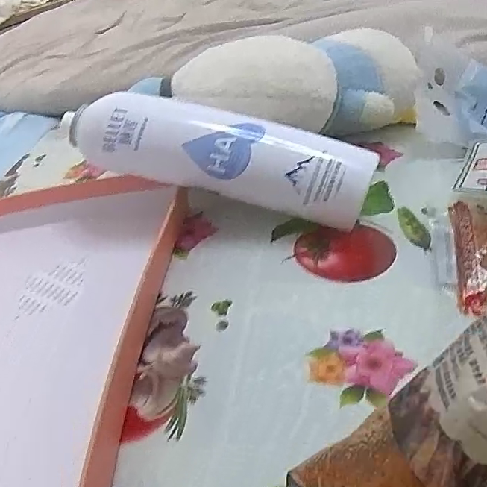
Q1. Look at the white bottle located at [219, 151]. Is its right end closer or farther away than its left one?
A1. closer

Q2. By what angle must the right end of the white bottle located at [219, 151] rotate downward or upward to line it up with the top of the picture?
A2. turn it up by 14°

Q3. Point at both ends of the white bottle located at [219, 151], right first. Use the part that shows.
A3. [366, 196] and [71, 121]

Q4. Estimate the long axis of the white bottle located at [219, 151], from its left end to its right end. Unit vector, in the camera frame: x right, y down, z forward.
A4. (0.94, 0.31, -0.14)

